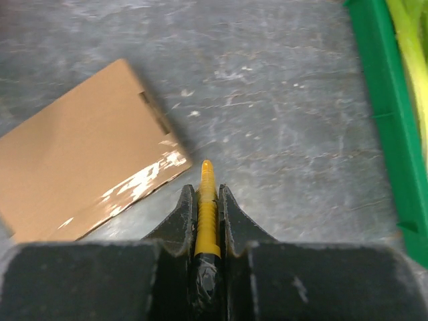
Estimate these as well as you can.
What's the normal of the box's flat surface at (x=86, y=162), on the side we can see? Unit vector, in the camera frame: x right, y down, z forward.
x=-0.01, y=0.04, z=-1.00
